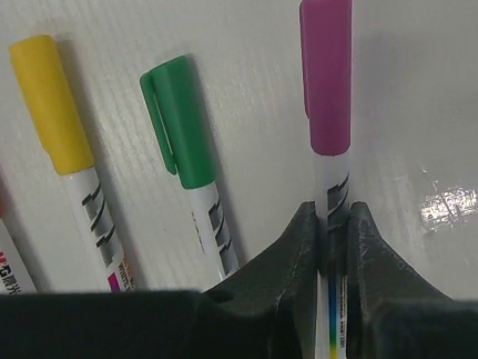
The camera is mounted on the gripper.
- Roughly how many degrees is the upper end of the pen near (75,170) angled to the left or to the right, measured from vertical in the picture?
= To the left by 21°
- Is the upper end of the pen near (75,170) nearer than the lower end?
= Yes
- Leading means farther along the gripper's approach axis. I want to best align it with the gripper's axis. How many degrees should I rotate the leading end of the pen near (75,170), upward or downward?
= Turn it downward by 56°
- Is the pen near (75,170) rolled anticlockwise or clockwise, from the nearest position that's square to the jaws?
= Anticlockwise
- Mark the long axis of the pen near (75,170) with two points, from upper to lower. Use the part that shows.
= (24,37) and (123,292)
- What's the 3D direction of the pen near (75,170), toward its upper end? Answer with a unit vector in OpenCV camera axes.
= [-0.28, -0.93, -0.25]
